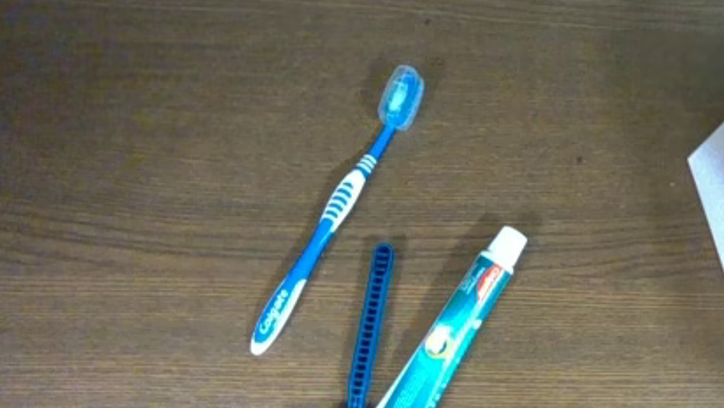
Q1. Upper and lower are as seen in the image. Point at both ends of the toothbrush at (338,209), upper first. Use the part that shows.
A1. (422,74) and (250,353)

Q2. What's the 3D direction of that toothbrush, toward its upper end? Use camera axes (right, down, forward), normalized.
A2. (0.50, -0.85, 0.14)

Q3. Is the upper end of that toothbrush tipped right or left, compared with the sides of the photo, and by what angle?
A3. Right by 32 deg

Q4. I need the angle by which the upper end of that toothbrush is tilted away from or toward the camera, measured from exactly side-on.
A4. Away from the camera by 7 deg

